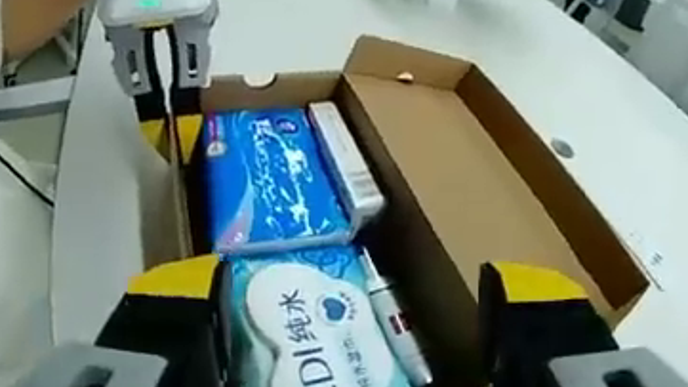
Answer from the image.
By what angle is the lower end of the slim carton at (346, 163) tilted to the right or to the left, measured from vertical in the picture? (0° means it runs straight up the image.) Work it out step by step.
Ends: lower (375, 224); upper (317, 101)
Result: 25° right
